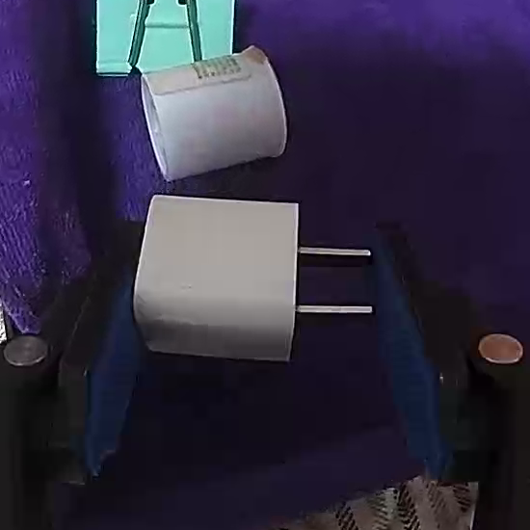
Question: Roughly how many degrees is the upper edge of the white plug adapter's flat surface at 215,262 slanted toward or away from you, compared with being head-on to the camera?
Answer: Away by 20°

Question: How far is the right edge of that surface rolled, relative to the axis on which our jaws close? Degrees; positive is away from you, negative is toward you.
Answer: 0

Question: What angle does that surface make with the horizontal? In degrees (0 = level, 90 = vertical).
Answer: 6°

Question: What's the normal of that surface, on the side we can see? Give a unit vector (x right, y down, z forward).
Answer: x=0.01, y=-0.34, z=-0.94

